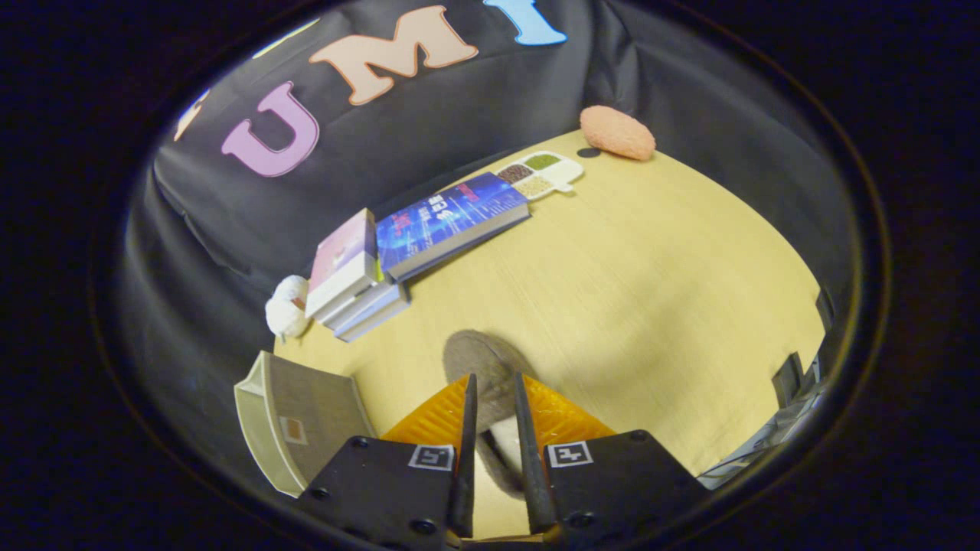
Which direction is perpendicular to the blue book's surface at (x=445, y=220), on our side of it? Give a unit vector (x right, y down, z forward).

(-0.25, -0.61, -0.75)

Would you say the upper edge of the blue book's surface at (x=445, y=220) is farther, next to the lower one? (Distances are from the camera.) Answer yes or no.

Yes.

